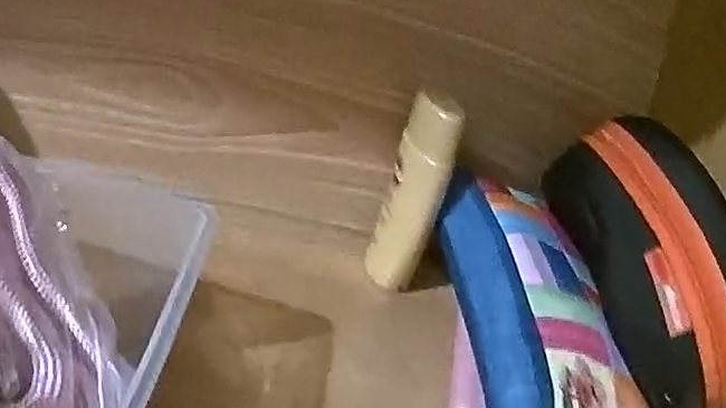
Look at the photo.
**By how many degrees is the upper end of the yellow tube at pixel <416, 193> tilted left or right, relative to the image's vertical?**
right by 18 degrees

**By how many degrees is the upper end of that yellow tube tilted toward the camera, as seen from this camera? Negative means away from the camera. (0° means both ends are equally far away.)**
25

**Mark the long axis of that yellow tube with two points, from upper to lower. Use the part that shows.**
<443, 96> and <382, 289>

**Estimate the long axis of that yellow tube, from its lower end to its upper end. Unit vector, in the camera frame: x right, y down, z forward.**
(0.28, -0.85, -0.45)

